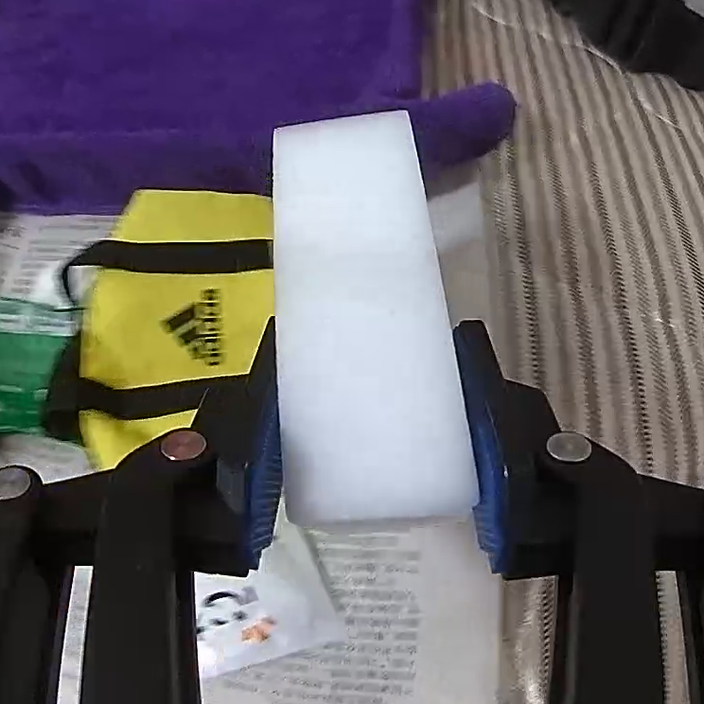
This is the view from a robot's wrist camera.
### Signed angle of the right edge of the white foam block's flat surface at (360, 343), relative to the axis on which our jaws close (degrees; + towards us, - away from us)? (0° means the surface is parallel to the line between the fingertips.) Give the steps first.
Normal (right, down, forward): [-0.13, -0.25, -0.96]
Line between the fingertips: [1.00, 0.01, -0.04]
Result: 5

